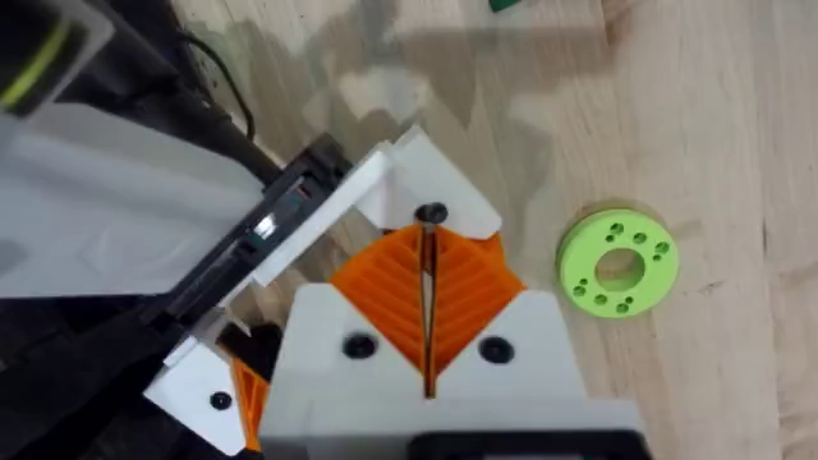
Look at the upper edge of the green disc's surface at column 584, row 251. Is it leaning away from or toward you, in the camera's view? toward
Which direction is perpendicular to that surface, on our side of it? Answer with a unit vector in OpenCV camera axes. x=-0.10, y=0.36, z=-0.93
